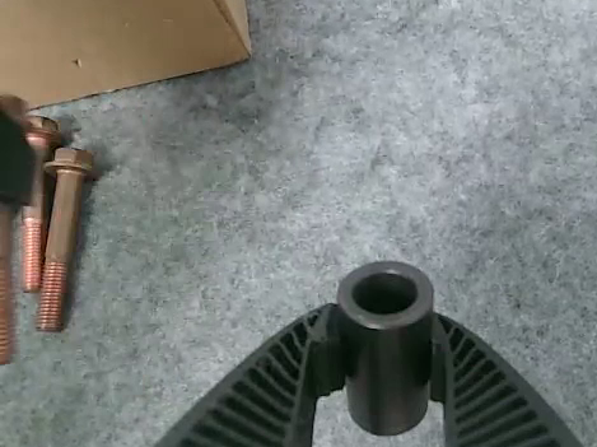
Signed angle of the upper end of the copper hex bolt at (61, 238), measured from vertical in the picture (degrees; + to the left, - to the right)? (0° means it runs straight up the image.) -8
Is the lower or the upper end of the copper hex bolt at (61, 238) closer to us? The lower end.
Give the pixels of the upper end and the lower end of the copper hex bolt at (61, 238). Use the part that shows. (74, 148) and (48, 330)
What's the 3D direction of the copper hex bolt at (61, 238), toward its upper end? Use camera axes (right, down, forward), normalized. (0.05, -0.97, 0.23)
